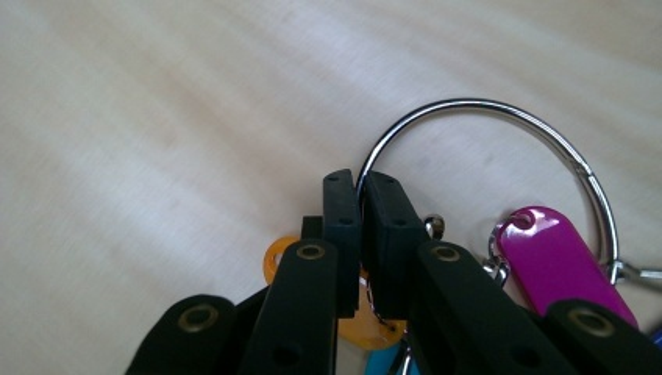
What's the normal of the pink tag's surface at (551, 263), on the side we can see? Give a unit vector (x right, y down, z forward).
[-0.11, -0.12, -0.99]
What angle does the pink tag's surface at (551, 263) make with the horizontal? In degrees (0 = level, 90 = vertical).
6°.
